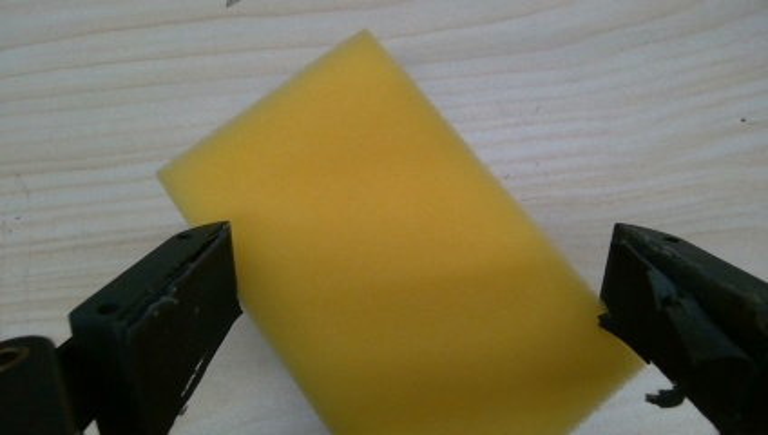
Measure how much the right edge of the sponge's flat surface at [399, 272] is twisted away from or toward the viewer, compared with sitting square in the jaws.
1° toward the viewer
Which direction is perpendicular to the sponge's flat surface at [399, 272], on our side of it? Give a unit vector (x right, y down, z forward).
(-0.02, -0.19, -0.98)
